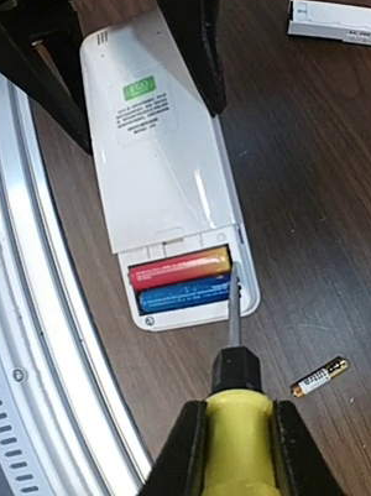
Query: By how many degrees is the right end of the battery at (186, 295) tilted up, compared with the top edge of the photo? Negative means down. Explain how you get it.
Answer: Ends: right (232, 284); left (139, 304)
Result: 12
